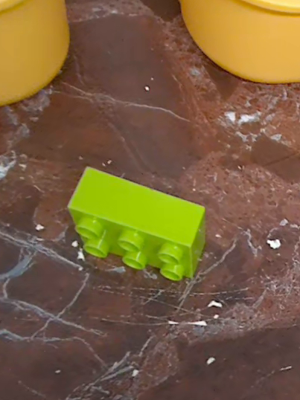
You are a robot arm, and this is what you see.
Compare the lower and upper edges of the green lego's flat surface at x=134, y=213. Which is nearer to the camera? The lower edge.
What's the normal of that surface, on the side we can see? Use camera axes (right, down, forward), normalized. [-0.06, -0.51, -0.86]
